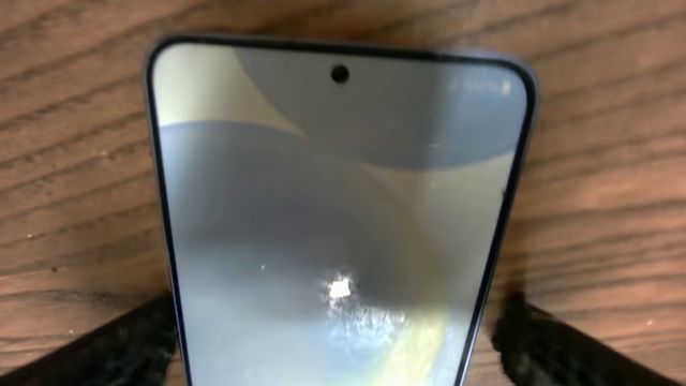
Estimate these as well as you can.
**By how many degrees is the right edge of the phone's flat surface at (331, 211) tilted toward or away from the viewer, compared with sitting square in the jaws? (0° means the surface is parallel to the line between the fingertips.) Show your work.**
Normal (right, down, forward): [-0.01, 0.40, -0.92]
Line between the fingertips: [1.00, 0.01, 0.00]
Result: toward the viewer by 1°

